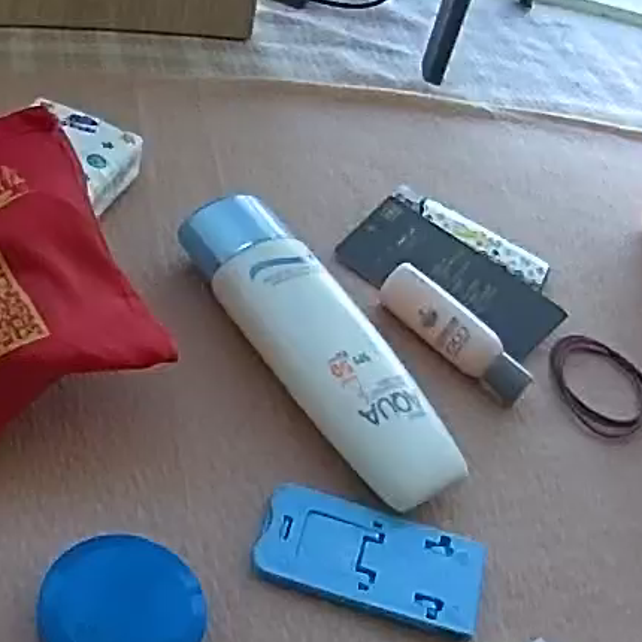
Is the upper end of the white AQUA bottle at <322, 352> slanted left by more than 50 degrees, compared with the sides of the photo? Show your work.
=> Ends: upper <202, 205>; lower <437, 503>
Result: No
